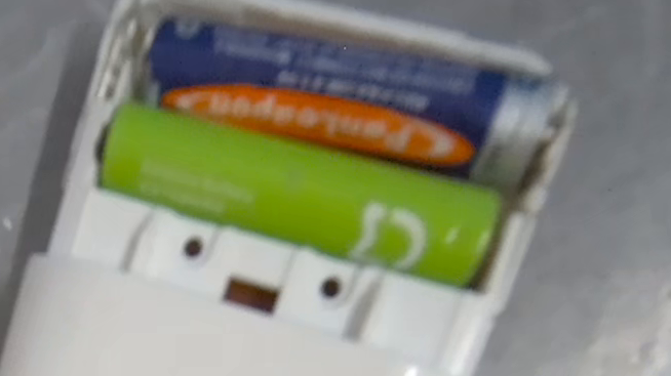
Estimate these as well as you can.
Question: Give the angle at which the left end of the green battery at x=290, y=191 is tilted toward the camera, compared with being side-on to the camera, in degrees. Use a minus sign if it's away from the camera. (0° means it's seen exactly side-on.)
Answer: -3

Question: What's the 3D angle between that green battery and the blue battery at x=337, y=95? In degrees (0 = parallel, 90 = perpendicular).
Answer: 2°

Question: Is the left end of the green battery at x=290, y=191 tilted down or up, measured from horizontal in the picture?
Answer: Up

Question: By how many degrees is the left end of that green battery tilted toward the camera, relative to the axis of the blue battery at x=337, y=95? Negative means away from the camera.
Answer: 1

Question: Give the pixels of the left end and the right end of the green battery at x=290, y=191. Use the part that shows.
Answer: x=103, y=140 and x=491, y=246

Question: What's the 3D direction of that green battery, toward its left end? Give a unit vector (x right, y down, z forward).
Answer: (-0.95, -0.30, 0.00)

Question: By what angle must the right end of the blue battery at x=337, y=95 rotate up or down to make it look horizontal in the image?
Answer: Turn it 12° up

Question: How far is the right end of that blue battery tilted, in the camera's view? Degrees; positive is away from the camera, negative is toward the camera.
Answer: -3

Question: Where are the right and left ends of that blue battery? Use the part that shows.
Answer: x=547, y=138 and x=146, y=56

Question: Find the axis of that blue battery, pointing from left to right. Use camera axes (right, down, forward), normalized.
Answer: (0.96, 0.27, -0.02)

